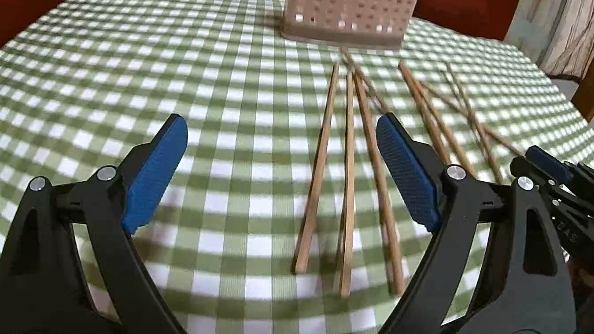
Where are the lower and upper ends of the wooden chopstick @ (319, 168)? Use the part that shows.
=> (297, 272) and (335, 61)
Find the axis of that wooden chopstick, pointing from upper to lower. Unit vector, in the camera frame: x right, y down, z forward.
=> [-0.19, 0.78, -0.60]
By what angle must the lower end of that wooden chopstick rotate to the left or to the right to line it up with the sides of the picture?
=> turn it to the right by 10 deg
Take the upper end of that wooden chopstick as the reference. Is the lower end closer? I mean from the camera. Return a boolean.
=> true
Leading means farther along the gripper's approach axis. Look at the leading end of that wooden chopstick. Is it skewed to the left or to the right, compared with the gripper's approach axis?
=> to the right
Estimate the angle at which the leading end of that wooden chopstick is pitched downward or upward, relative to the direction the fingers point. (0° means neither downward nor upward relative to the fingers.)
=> upward by 12 deg
